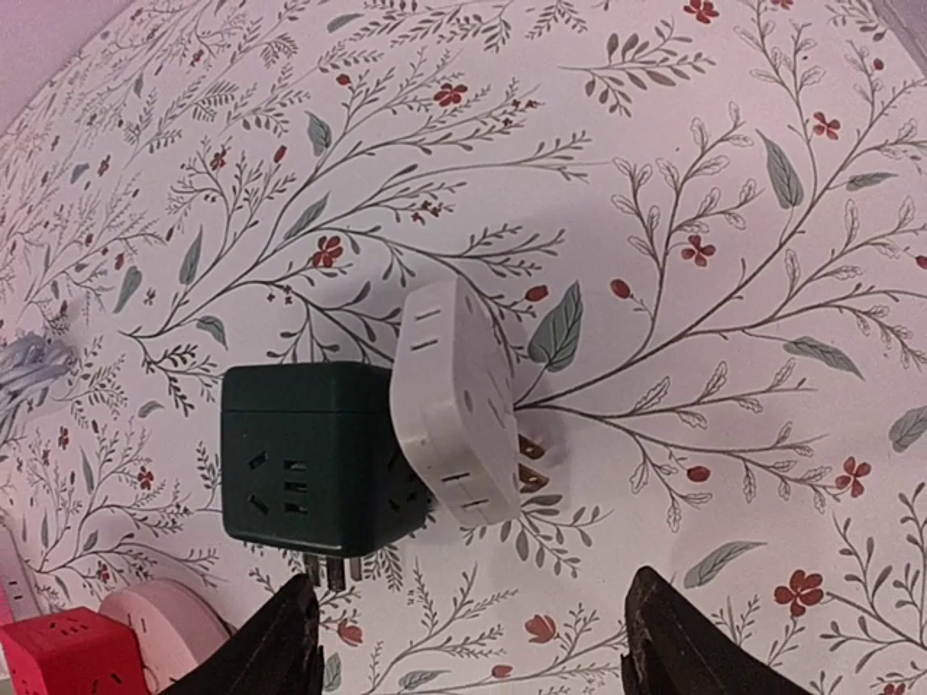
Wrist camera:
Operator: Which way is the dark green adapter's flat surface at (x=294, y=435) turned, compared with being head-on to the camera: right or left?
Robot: left
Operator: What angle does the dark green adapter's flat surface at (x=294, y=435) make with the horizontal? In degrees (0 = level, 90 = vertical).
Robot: 1°
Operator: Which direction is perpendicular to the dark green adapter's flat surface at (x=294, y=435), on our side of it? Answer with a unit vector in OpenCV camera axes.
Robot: x=-0.27, y=-0.13, z=-0.95
